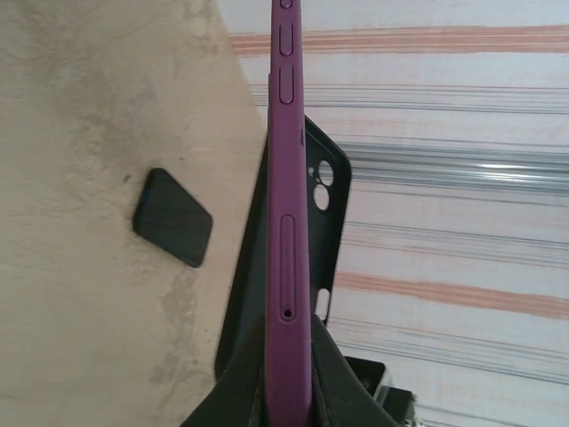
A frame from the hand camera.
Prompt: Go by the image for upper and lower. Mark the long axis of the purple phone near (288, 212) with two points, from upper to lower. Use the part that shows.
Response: (286, 0) and (290, 426)

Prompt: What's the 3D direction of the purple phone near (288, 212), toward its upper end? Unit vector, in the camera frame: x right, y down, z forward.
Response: [0.00, -0.94, 0.35]

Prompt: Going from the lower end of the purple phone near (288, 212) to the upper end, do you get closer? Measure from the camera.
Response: No

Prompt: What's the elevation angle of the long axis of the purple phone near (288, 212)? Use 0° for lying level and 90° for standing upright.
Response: 10°

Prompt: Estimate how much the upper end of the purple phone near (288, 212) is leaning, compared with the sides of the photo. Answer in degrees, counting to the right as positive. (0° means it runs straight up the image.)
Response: -1

